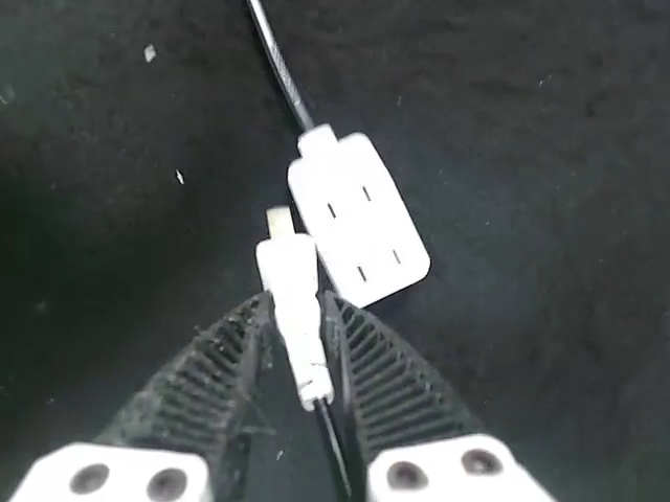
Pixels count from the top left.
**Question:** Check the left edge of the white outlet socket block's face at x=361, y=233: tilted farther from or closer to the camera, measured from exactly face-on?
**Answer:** Closer to the camera.

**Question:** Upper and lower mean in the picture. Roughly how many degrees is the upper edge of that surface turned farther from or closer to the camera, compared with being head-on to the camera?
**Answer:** 7° farther from the camera.

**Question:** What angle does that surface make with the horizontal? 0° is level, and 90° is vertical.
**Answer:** 8°.

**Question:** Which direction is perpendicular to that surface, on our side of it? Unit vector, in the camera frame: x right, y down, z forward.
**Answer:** (0.08, -0.08, -0.99)

